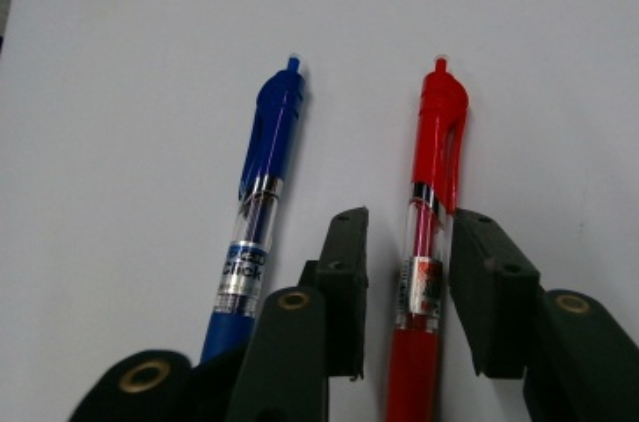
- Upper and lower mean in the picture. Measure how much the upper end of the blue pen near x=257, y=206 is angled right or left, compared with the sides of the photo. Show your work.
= Ends: upper x=289, y=55; lower x=225, y=363
Result: Right by 12 degrees
